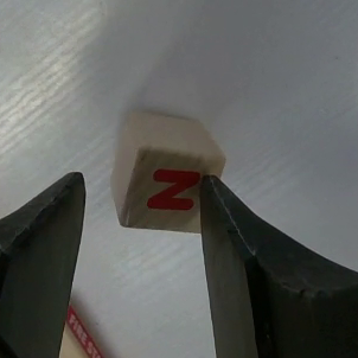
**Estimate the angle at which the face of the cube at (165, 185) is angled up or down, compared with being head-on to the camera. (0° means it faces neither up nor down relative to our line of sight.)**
down by 27 deg

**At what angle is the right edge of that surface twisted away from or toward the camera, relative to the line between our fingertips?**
away by 8 deg

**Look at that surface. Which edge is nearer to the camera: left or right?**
left

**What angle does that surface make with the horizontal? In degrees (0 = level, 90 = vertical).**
11 deg

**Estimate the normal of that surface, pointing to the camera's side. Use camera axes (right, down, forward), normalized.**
x=0.17, y=0.43, z=-0.89

